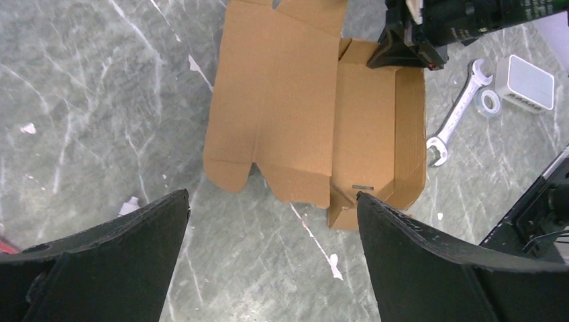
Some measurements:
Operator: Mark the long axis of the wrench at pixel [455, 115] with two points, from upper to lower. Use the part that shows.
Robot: [488, 60] and [426, 164]
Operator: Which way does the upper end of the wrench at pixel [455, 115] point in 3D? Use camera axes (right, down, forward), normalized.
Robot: x=0.60, y=-0.73, z=0.32
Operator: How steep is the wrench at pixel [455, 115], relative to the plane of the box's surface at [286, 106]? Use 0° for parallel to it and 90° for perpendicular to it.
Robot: 0 degrees
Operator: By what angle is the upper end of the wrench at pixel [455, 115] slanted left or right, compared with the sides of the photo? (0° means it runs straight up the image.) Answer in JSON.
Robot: {"direction": "right", "degrees": 31}
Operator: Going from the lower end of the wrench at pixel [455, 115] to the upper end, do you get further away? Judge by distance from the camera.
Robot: yep
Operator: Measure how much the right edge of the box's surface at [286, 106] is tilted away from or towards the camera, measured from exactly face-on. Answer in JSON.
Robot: {"direction": "away", "degrees": 18}
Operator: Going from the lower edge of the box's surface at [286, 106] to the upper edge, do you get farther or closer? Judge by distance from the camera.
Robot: farther
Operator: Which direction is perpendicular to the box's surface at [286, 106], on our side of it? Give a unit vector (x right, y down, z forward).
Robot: x=0.29, y=-0.17, z=-0.94
